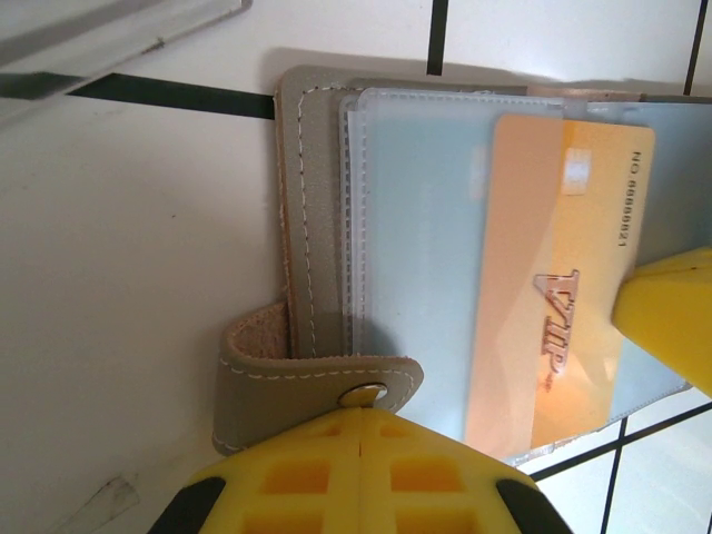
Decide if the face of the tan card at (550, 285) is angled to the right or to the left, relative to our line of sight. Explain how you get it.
Normal (right, down, forward): x=0.44, y=0.20, z=-0.88
Result: right
